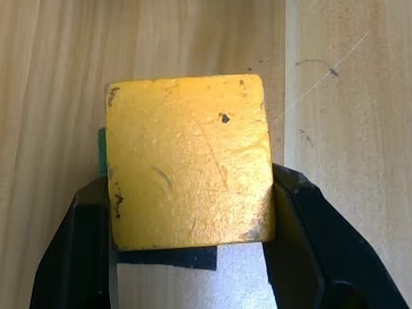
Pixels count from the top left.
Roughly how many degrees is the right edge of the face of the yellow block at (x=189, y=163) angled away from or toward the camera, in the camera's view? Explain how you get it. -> Normal (right, down, forward): (0.11, -0.14, -0.98)
Result: 4° away
